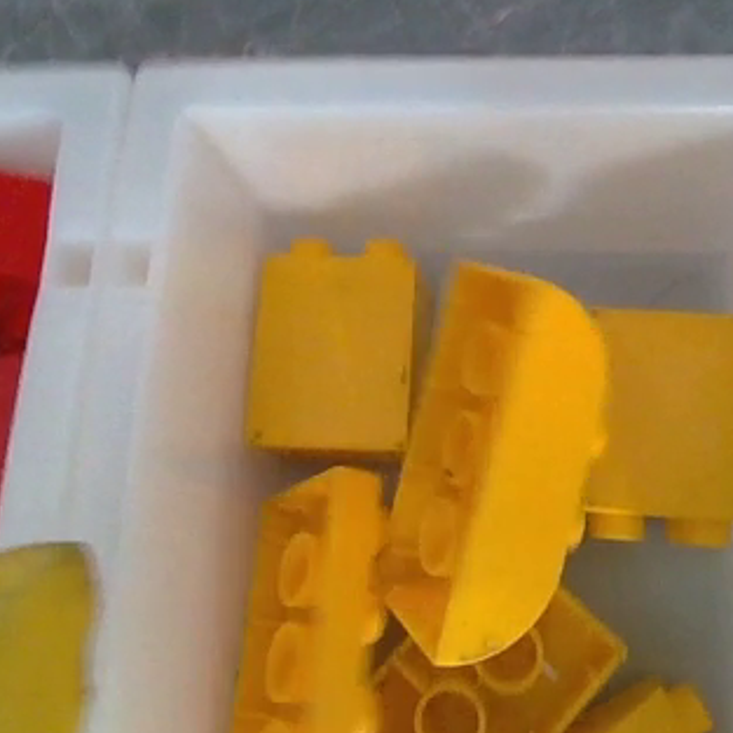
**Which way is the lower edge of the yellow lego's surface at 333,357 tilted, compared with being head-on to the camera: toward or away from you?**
Toward me.

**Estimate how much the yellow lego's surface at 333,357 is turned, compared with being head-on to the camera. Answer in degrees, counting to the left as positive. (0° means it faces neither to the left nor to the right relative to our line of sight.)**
13

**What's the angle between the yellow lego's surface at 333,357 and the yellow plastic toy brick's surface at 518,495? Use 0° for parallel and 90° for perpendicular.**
50°.

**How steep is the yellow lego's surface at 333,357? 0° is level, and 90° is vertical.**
0°.

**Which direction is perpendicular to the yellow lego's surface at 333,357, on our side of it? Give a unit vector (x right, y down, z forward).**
(-0.19, -0.17, -0.97)

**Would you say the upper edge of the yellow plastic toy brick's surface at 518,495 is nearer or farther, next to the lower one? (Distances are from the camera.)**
Nearer.

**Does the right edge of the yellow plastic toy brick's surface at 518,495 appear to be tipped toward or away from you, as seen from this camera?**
Away from me.

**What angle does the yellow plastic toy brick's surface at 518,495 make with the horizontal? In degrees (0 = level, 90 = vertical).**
50°.

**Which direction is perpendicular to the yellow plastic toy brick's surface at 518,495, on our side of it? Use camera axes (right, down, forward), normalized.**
(0.55, 0.21, -0.81)

